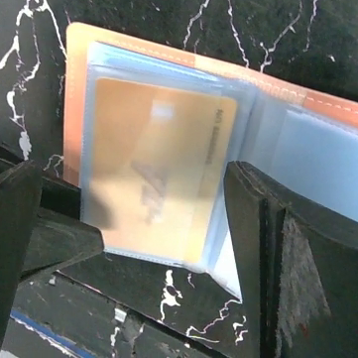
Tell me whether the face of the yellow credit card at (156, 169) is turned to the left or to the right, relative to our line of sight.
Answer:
left
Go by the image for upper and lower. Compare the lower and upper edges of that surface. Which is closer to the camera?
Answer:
upper
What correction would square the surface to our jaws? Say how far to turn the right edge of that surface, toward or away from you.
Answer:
turn it away from me by 21°
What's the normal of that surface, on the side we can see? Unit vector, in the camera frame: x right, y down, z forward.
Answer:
x=-0.27, y=0.51, z=-0.81
